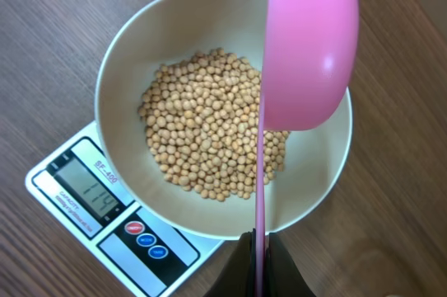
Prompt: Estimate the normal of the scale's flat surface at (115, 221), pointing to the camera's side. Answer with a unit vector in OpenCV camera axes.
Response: x=0.04, y=-0.02, z=-1.00

